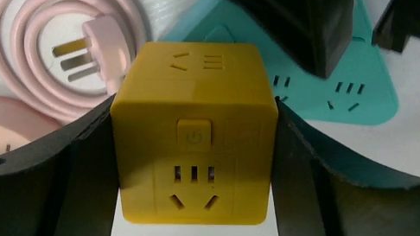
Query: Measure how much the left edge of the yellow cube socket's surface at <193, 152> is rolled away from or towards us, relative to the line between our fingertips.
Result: 0 degrees
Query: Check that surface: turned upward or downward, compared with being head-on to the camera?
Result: down
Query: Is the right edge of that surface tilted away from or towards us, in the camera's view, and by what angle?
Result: 4 degrees towards
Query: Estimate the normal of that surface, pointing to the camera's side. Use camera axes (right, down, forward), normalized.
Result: [-0.01, 0.49, -0.87]
